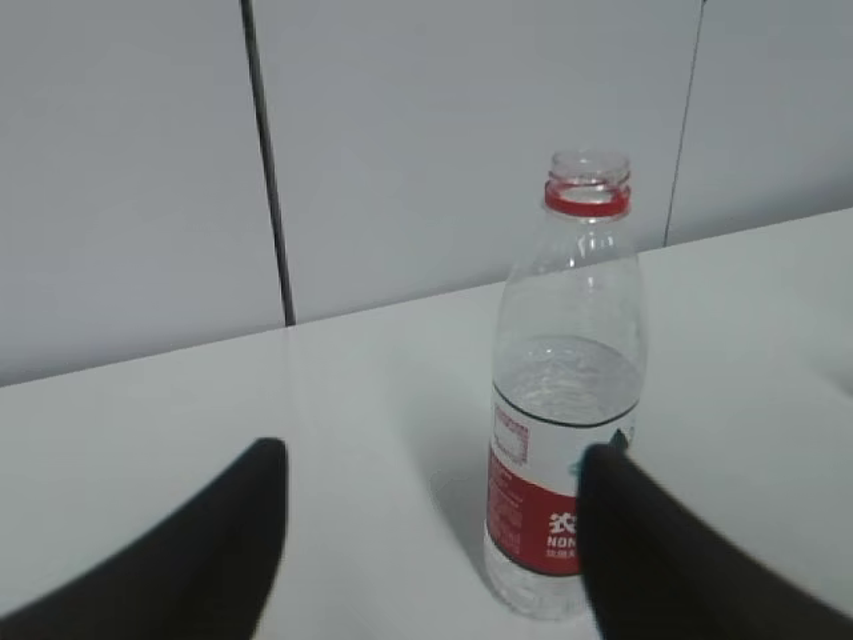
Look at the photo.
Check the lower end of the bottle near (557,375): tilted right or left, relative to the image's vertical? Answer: Left.
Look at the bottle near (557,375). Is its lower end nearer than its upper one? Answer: No.
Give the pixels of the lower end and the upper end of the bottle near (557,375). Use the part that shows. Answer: (517,613) and (596,151)
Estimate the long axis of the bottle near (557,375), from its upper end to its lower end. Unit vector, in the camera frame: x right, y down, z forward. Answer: x=-0.09, y=0.92, z=0.37
